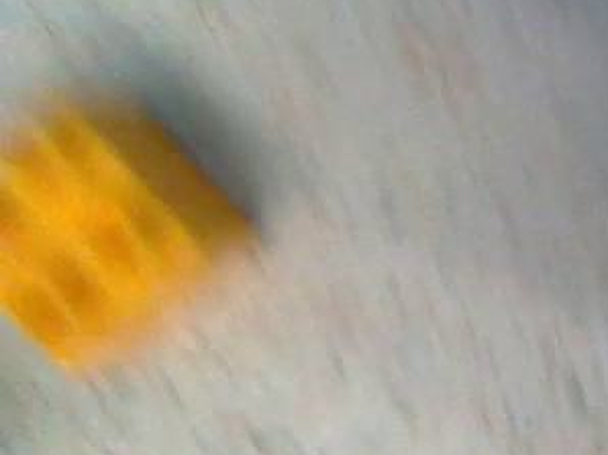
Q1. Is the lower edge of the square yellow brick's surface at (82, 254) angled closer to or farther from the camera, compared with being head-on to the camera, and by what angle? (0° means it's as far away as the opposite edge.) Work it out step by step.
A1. Normal (right, down, forward): [-0.41, 0.07, -0.91]
Result: farther by 8°

